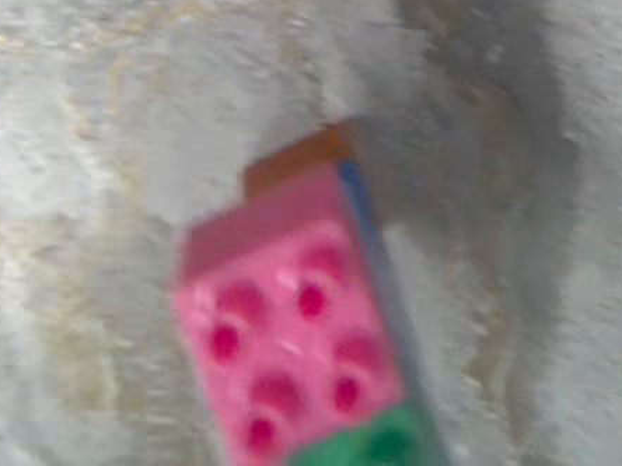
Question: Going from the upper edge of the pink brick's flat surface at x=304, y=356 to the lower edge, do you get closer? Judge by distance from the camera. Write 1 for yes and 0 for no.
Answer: 0

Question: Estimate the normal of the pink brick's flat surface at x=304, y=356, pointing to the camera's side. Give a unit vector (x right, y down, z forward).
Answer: x=-0.01, y=0.45, z=-0.89

